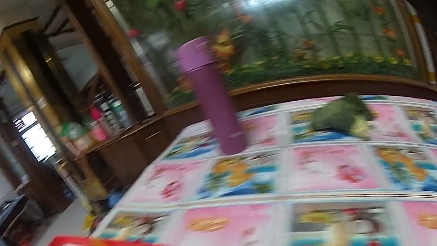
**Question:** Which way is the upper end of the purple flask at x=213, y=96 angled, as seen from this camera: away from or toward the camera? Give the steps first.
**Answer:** Ends: upper x=185, y=42; lower x=237, y=153
Axis, lower to upper (right, down, forward): (-0.36, -0.89, -0.28)
Result: Toward

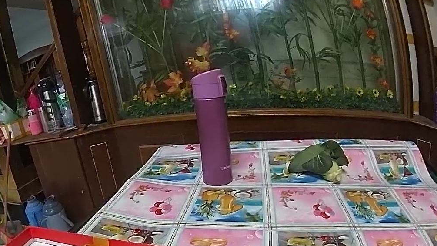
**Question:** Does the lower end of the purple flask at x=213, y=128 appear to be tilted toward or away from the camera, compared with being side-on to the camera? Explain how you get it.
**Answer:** Ends: lower x=218, y=186; upper x=205, y=70
Axis, upper to lower (right, down, forward): (0.09, 0.97, 0.22)
Result: Away

